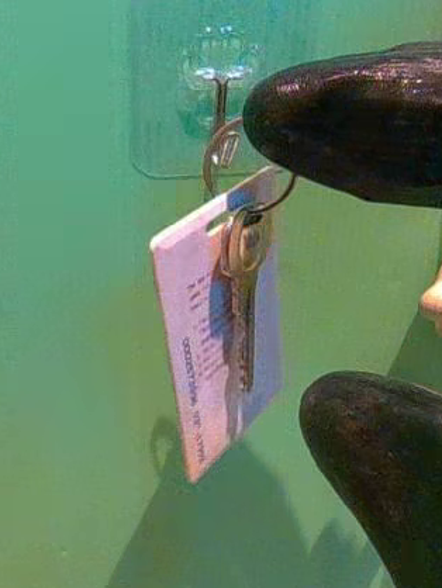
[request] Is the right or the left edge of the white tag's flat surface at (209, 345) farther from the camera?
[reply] Right.
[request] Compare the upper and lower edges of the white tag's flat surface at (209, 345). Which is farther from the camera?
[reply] Lower.
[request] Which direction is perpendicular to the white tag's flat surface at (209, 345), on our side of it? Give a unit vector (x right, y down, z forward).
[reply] (0.80, 0.23, -0.55)
